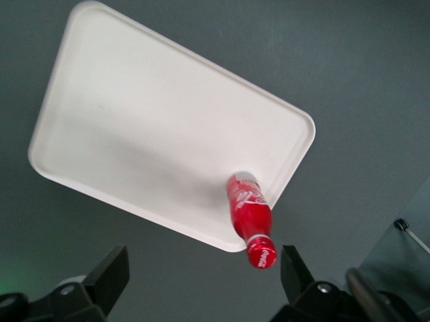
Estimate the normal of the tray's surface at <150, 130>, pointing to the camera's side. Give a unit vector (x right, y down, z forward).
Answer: [0.04, 0.31, -0.95]
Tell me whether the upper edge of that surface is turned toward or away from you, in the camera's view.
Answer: Toward me.
